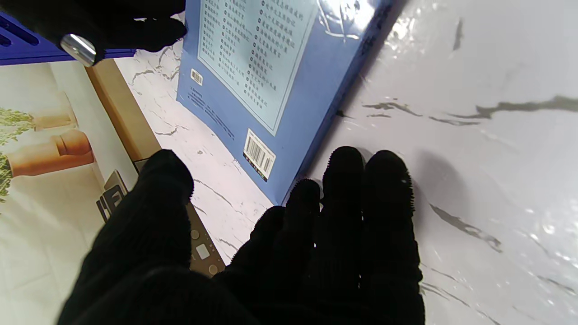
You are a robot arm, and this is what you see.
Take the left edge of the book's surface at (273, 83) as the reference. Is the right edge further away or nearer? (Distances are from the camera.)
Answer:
nearer
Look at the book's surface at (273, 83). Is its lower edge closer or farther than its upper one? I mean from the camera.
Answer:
farther
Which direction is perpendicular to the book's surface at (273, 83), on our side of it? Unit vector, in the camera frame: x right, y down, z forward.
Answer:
[-0.68, 0.31, -0.66]
